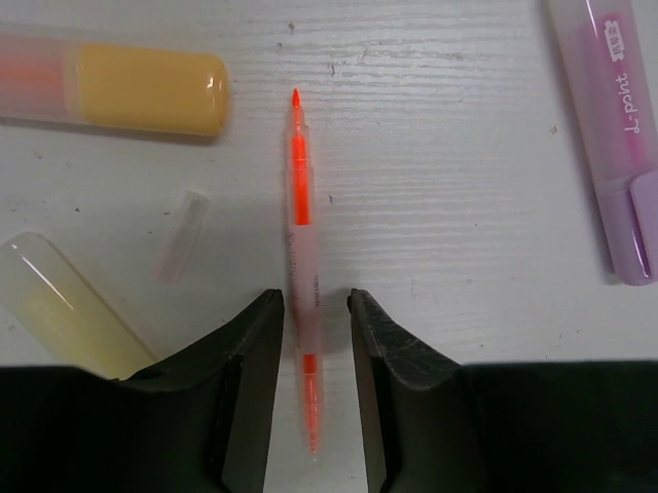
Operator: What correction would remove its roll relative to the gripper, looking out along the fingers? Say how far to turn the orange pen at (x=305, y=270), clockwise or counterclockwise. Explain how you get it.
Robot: Ends: upper (x=295, y=89); lower (x=315, y=456)
Axis, lower to upper (right, down, forward): [-0.04, -0.97, -0.22]
Fingers: [0.00, -0.77, 0.64]
Result: turn it CW by 2 degrees
